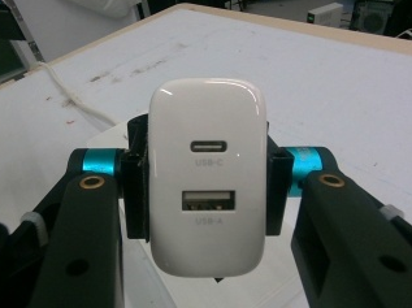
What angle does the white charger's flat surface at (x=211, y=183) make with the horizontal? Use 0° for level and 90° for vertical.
53 degrees
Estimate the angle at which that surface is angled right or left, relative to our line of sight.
right by 8 degrees
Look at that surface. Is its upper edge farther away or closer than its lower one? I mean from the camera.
closer
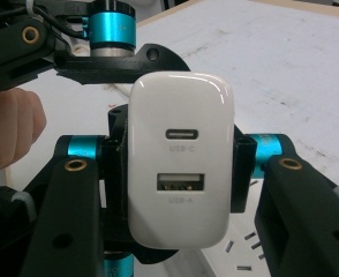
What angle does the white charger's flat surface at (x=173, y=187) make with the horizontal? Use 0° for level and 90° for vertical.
59 degrees
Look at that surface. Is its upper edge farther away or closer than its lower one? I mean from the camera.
closer
